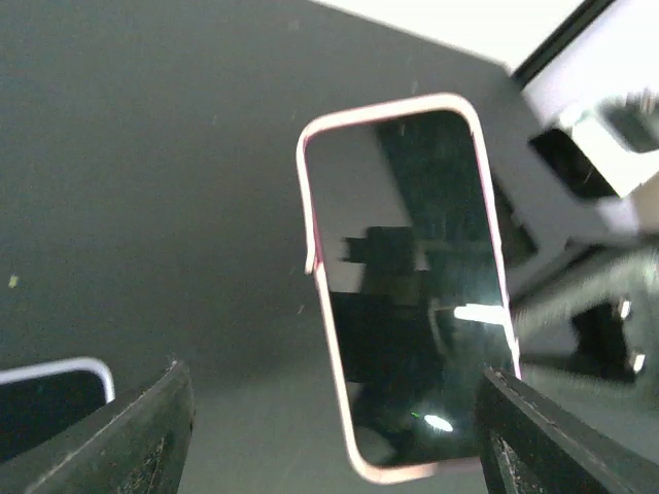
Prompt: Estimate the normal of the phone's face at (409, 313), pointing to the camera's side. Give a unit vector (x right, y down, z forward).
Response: (-0.06, -0.03, -1.00)

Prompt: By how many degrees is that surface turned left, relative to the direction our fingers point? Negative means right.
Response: 3

